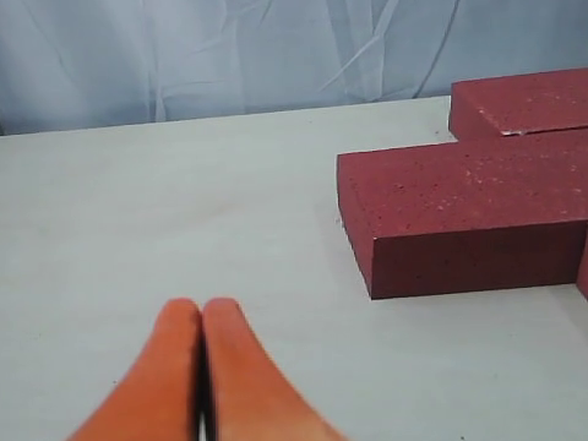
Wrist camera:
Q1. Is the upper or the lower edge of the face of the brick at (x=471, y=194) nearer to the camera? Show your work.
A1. Normal (right, down, forward): [-0.04, -0.83, -0.56]
Result: lower

